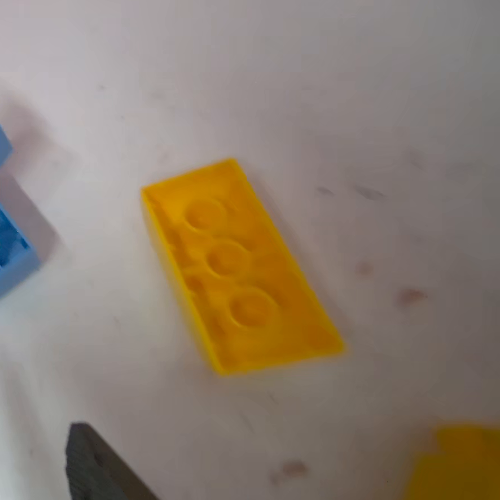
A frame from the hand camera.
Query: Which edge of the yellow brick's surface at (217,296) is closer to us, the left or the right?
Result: the left edge
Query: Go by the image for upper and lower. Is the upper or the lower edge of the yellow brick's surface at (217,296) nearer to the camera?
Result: the lower edge
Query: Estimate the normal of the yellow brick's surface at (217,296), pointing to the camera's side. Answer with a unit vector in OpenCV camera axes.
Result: x=0.21, y=-0.34, z=-0.92
